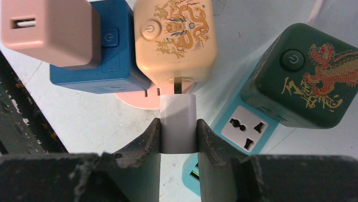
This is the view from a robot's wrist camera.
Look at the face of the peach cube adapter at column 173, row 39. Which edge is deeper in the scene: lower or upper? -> Upper.
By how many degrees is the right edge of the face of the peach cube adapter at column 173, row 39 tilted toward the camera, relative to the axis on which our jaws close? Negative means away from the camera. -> 4
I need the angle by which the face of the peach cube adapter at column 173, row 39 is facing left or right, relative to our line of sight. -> 7 degrees left.
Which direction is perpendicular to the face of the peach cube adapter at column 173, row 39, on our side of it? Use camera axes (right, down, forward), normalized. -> x=-0.08, y=-0.08, z=-0.99
